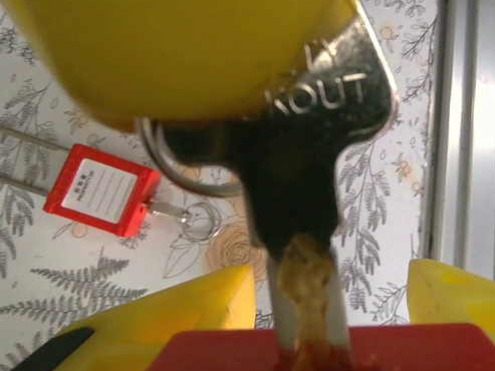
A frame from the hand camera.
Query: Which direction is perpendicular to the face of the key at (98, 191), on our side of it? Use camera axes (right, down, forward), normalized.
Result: [-0.04, -0.06, -1.00]
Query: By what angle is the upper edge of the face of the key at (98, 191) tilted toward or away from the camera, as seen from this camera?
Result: 3 degrees away
